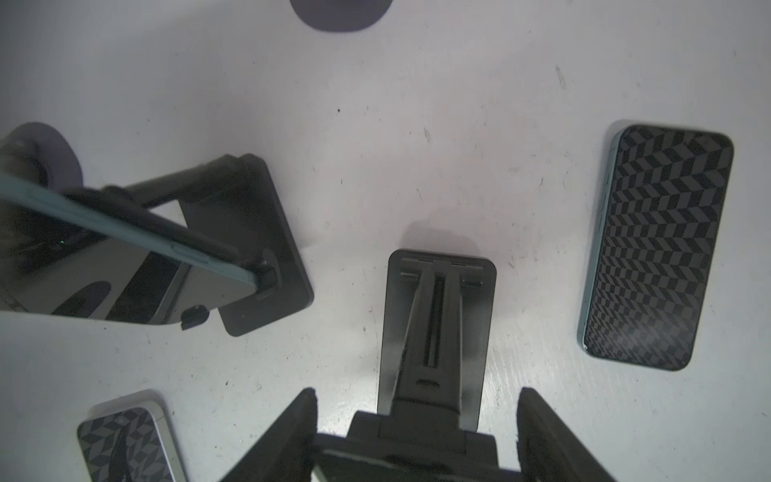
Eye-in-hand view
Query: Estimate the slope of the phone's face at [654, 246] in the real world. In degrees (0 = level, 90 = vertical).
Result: 3°
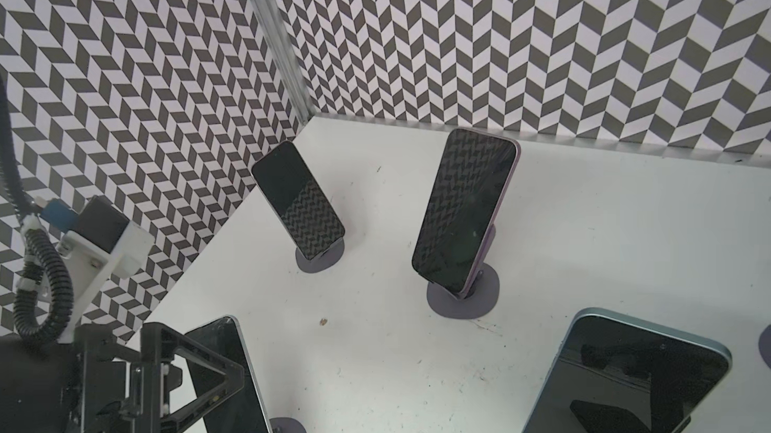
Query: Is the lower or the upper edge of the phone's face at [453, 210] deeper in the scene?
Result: lower
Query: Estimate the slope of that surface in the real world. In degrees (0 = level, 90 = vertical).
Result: 56°
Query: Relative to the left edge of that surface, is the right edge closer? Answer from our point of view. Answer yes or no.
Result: yes
